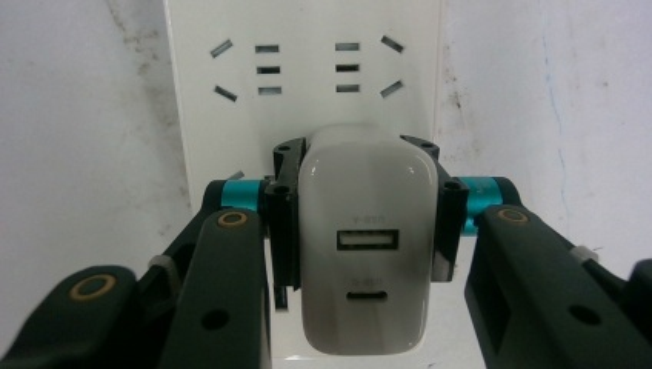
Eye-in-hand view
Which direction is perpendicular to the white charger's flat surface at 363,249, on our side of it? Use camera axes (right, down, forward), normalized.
[0.00, 0.26, -0.97]

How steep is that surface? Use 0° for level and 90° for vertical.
1 degree.

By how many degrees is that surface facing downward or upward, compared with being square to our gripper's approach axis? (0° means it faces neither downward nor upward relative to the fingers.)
3 degrees upward.

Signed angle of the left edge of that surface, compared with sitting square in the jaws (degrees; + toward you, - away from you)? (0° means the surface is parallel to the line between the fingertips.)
0

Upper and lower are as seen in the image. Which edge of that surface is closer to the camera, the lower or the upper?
The upper edge.

